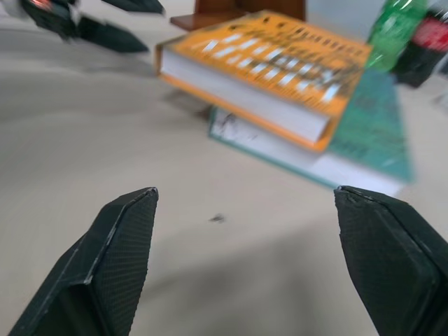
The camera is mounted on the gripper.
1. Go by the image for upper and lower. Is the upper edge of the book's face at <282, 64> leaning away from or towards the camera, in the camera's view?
Away.
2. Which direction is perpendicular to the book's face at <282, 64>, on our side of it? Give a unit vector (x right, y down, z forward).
[0.18, -0.72, -0.67]
